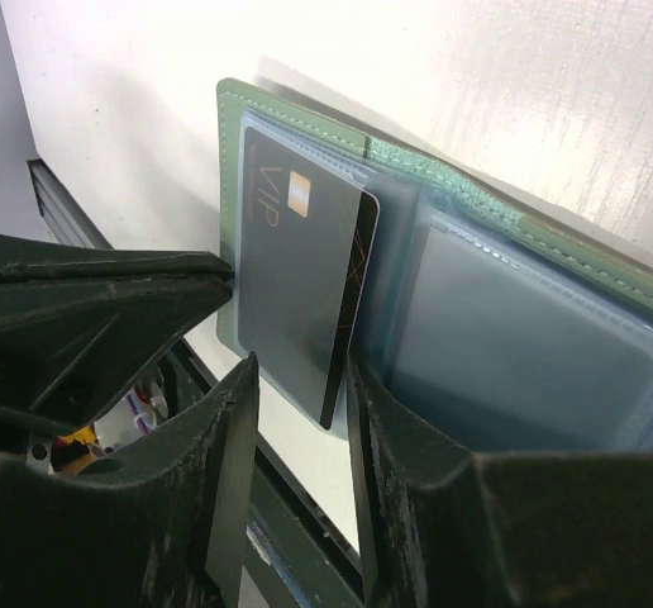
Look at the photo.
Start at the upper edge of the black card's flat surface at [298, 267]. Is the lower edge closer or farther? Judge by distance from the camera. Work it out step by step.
Normal (right, down, forward): (-0.77, 0.31, -0.56)
Result: farther
